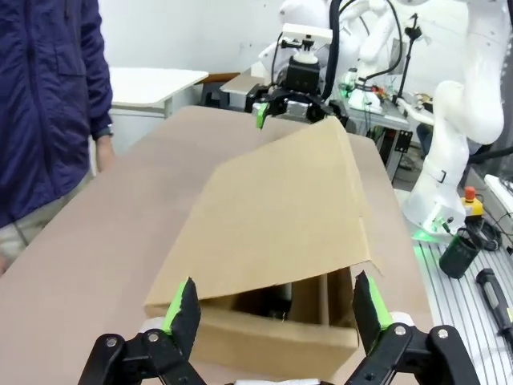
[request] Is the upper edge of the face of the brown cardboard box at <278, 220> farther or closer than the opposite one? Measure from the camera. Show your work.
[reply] Normal (right, down, forward): [-0.48, -0.75, -0.45]
Result: farther
